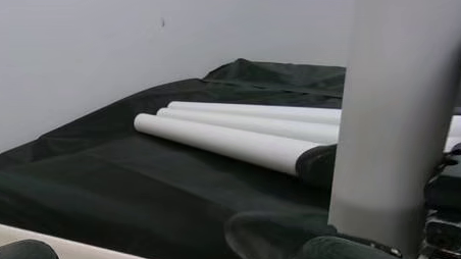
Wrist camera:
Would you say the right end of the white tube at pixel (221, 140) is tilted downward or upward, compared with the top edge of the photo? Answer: Down
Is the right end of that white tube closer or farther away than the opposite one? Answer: Closer
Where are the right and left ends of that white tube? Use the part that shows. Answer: (312, 162) and (134, 120)
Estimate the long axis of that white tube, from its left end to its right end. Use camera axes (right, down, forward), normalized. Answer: x=0.76, y=0.17, z=-0.63
